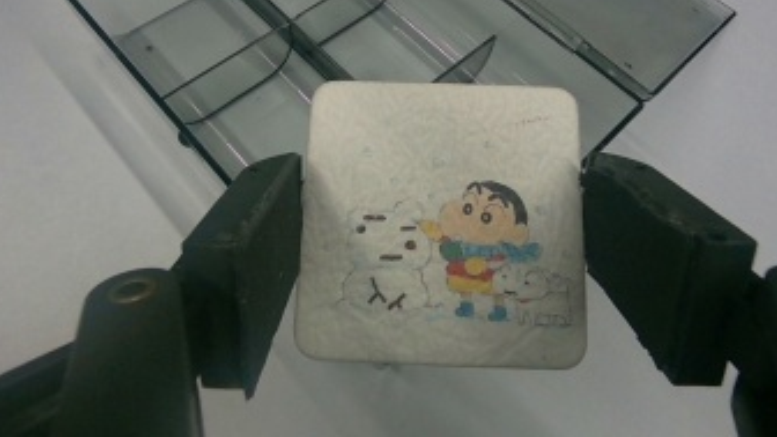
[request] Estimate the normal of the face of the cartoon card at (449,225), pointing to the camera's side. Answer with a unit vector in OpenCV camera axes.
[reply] [-0.07, -0.13, -0.99]
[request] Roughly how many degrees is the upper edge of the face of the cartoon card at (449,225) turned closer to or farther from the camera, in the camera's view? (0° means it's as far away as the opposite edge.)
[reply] 7° farther from the camera
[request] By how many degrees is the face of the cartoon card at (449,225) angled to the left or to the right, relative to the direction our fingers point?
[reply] 4° to the left
